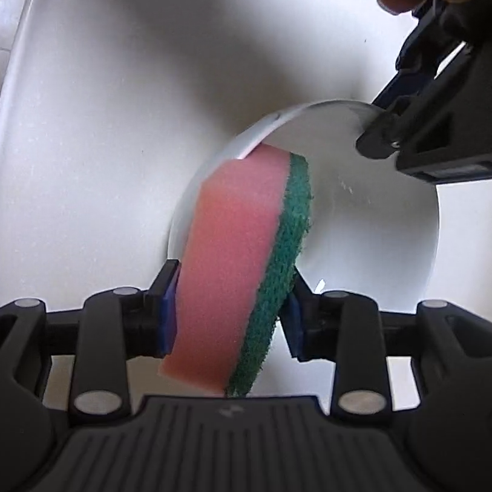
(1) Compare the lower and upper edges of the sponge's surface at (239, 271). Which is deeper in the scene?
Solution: Lower
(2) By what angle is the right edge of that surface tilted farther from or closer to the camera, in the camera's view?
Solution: 7° closer
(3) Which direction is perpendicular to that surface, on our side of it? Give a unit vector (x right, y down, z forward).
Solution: (-0.10, 0.11, -0.99)
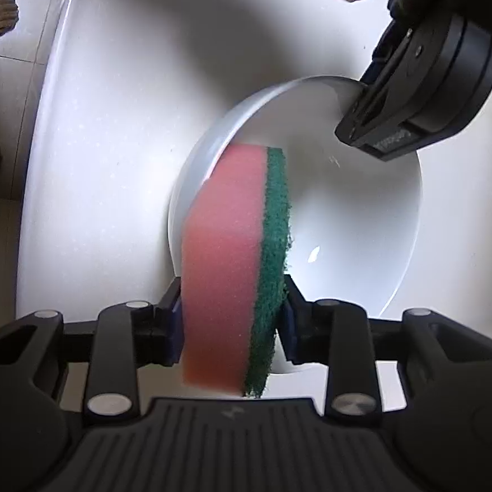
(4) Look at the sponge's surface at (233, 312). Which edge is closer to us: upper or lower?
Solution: Upper
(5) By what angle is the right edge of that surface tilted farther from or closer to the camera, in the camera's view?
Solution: 8° closer
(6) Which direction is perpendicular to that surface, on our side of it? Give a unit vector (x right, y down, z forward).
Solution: (-0.09, 0.28, -0.95)
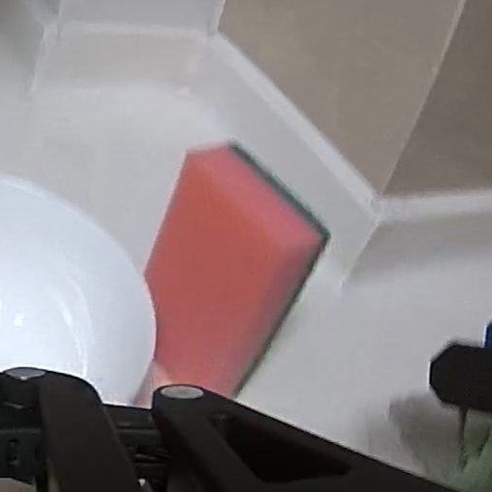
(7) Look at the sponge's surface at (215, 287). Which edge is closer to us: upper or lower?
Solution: Upper
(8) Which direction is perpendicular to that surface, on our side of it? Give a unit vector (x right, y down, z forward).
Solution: (-0.59, 0.14, -0.80)
